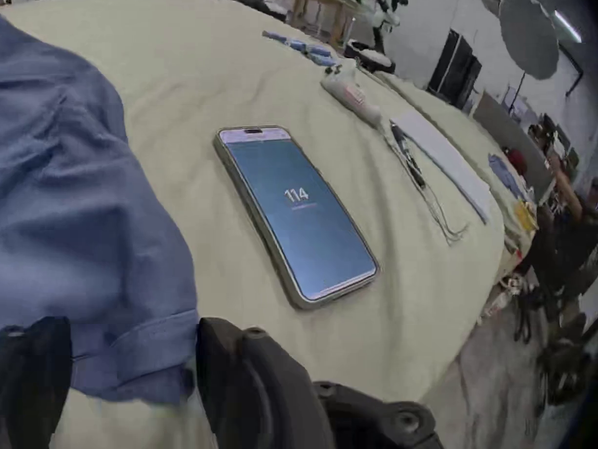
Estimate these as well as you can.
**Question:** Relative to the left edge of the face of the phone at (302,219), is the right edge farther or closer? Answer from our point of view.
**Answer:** Farther

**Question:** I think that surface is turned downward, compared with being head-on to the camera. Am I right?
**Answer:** No

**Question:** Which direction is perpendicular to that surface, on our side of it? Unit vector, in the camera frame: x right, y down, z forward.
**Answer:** x=0.44, y=-0.59, z=-0.68

